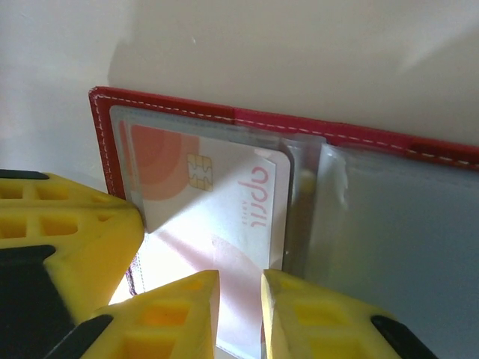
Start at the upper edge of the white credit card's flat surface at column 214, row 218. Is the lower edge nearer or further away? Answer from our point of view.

further away

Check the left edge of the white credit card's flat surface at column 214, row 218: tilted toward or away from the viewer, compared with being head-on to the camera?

away

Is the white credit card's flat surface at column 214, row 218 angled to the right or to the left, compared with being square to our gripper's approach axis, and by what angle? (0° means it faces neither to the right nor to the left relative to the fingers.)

28 degrees left

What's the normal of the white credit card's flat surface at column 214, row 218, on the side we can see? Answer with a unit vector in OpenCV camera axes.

(-0.47, 0.37, -0.80)

